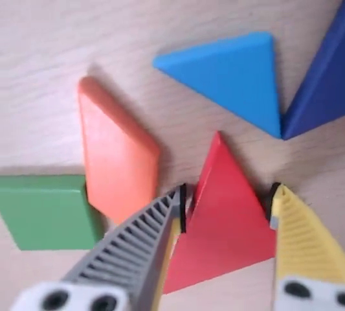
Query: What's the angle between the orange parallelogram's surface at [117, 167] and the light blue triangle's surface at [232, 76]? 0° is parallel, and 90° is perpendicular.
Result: 1 degree
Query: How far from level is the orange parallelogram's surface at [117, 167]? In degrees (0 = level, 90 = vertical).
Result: 2 degrees
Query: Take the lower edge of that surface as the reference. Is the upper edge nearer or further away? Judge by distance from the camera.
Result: nearer
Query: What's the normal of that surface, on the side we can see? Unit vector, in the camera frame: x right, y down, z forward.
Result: x=-0.06, y=0.59, z=-0.81
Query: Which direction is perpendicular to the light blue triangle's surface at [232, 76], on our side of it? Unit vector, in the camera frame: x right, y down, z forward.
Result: x=-0.04, y=0.60, z=-0.80
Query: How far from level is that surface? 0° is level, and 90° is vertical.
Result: 1 degree
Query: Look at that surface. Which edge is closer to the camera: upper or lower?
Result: upper
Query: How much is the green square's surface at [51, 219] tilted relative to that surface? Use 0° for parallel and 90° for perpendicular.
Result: 1 degree
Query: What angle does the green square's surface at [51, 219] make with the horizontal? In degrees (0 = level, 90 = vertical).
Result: 1 degree
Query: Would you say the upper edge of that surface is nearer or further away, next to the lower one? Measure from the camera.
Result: nearer
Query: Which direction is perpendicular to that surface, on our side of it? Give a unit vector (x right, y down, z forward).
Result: x=-0.03, y=0.58, z=-0.81
